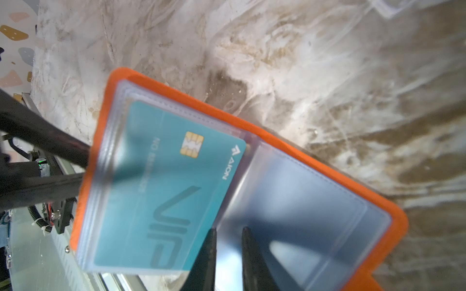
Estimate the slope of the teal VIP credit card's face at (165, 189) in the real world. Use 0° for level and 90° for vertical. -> 47 degrees
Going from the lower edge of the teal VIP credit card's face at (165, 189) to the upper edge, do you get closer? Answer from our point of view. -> yep
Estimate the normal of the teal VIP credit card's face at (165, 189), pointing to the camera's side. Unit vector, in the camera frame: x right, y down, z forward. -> [0.22, 0.33, -0.92]
